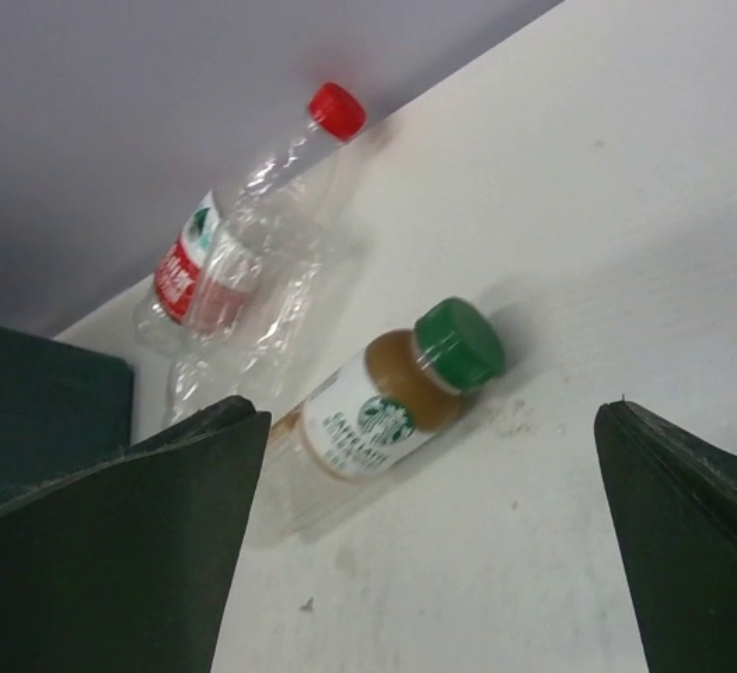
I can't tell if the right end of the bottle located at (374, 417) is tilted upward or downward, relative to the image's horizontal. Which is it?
up
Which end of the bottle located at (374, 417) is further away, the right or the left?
left
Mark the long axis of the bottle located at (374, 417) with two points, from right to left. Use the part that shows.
(488, 321) and (250, 519)
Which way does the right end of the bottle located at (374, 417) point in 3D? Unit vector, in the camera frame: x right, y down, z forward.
[0.67, -0.61, -0.42]
